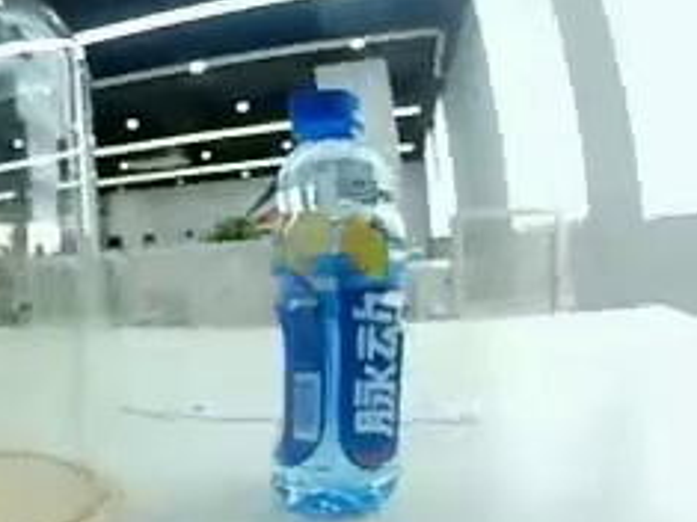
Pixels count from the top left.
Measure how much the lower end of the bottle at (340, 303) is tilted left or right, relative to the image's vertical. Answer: right by 1°
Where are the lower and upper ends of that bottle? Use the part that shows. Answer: (328, 517) and (323, 88)
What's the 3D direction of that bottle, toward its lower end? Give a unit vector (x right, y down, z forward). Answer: x=0.05, y=1.00, z=-0.01
